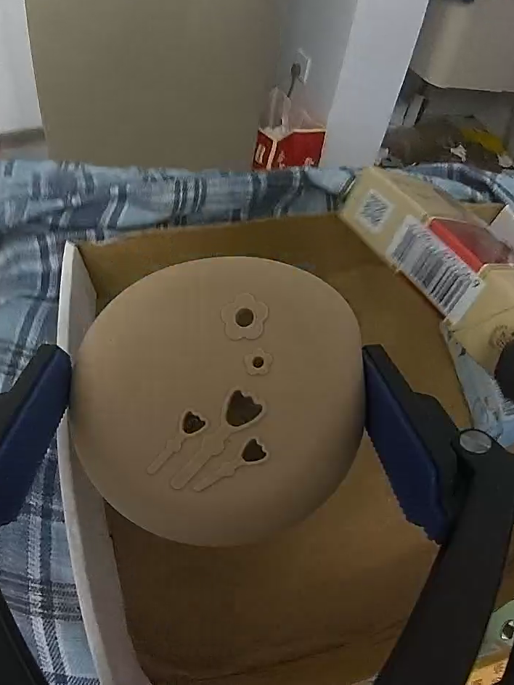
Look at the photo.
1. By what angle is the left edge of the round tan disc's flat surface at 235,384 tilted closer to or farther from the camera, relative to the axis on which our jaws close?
4 degrees farther from the camera
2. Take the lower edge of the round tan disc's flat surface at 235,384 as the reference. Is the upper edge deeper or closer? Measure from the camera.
deeper
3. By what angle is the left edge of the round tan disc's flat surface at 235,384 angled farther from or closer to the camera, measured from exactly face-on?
0 degrees
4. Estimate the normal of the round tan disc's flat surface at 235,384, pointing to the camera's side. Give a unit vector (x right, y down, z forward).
[0.04, -0.36, -0.93]
